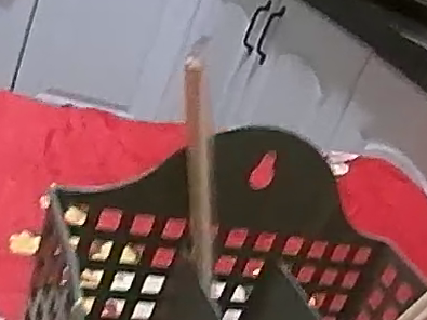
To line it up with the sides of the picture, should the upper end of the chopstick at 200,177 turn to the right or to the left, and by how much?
turn it 3° to the right
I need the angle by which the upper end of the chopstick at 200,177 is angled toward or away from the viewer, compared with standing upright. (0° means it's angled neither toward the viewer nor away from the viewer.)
9° away from the viewer
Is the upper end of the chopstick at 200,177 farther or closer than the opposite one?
closer
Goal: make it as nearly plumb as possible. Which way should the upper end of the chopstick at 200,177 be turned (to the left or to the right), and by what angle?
turn it 25° to the right
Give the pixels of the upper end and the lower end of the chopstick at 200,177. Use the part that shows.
194,56 and 205,299
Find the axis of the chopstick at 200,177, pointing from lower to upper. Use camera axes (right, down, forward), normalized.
(-0.04, -0.98, -0.21)
